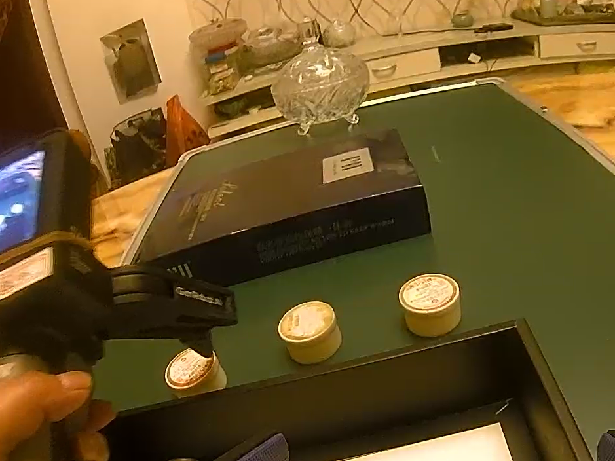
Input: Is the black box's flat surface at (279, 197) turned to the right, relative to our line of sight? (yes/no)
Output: no
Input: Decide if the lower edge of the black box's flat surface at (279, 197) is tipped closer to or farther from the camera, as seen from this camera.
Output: closer
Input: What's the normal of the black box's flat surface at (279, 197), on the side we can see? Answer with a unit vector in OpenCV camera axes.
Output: x=-0.28, y=-0.83, z=-0.48
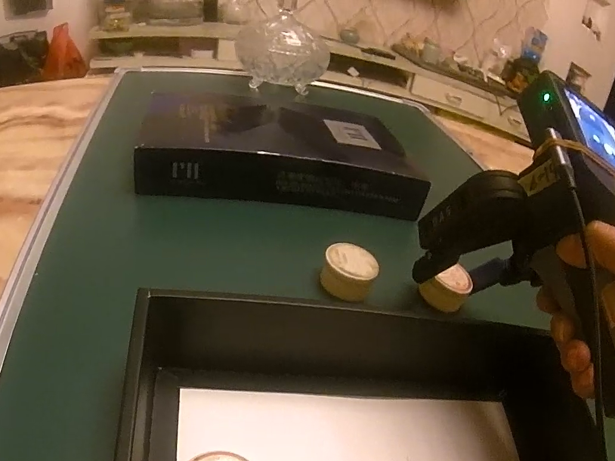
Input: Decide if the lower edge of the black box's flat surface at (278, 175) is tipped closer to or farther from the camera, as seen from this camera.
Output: farther
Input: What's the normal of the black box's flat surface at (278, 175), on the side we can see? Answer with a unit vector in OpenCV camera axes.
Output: x=0.19, y=0.51, z=-0.84
